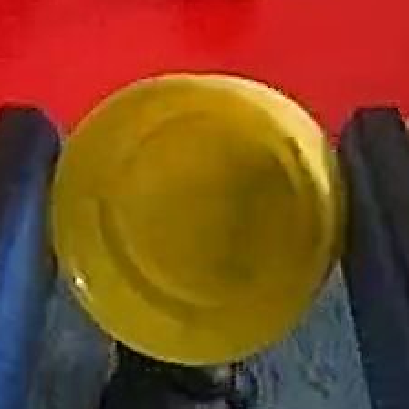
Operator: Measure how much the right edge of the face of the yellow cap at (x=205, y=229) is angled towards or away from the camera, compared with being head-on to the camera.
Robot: Towards by 6°.
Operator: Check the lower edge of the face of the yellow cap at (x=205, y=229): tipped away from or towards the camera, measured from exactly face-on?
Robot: Away.
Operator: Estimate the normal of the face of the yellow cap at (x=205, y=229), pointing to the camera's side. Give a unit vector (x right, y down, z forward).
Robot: [-0.09, 0.28, -0.96]
